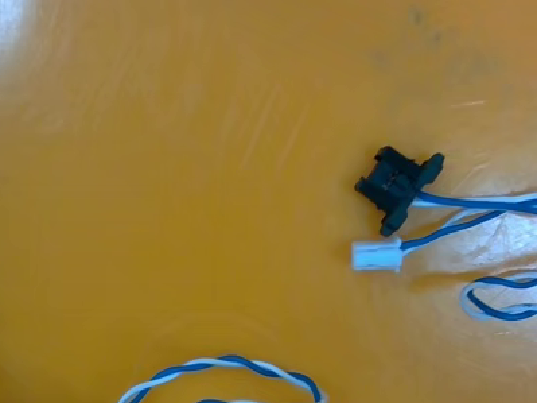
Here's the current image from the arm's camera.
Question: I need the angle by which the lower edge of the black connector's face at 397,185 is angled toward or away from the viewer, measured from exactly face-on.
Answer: Toward the viewer by 4 degrees.

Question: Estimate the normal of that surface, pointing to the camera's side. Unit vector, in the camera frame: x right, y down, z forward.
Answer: (0.00, -0.05, -1.00)

